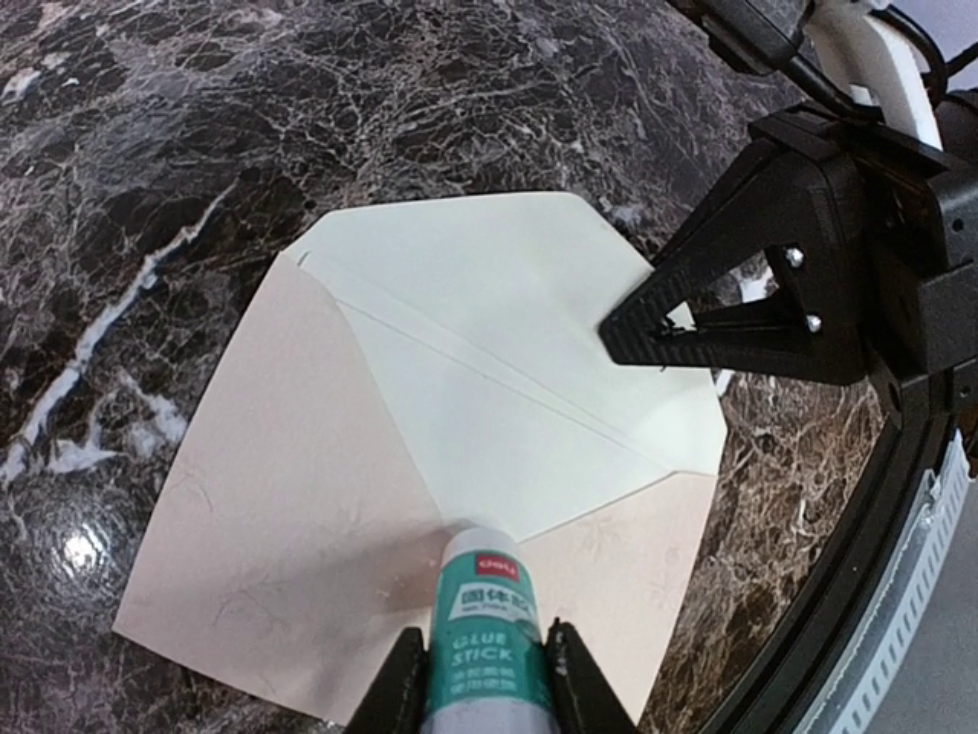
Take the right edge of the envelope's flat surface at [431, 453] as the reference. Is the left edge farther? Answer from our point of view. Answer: No
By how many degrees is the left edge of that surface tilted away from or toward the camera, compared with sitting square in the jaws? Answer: Toward the camera by 20°
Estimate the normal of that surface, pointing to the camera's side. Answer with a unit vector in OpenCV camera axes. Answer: [0.35, -0.20, -0.91]
